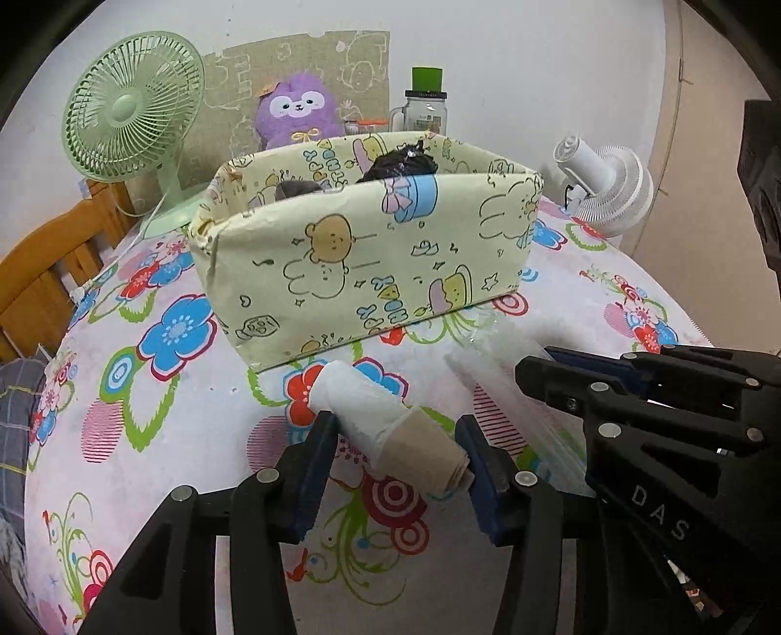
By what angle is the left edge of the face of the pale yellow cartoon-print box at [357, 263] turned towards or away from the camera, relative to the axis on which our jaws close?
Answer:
23° towards
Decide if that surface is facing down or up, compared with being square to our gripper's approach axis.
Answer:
down
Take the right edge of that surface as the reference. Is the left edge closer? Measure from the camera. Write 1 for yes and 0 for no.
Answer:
1
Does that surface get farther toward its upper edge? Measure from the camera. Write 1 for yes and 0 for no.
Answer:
0
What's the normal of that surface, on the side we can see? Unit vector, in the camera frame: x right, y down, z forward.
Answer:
[0.39, 0.67, -0.63]
